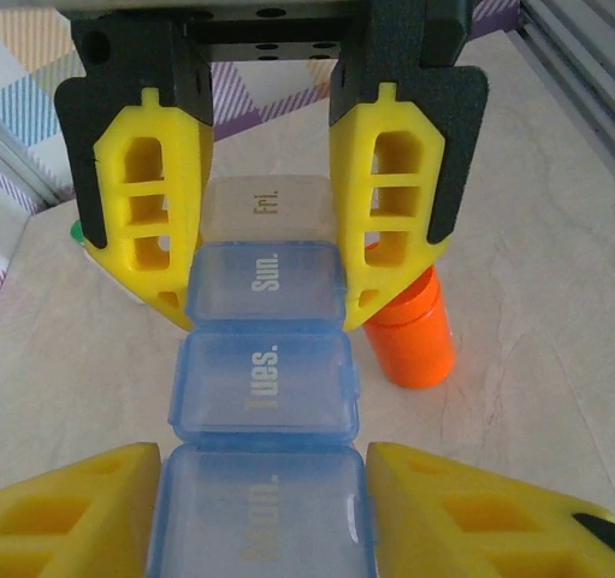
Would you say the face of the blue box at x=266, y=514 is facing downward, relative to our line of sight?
No

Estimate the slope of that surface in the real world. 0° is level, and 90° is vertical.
21 deg

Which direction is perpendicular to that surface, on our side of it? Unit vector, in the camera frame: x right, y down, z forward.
(0.02, -0.69, -0.72)

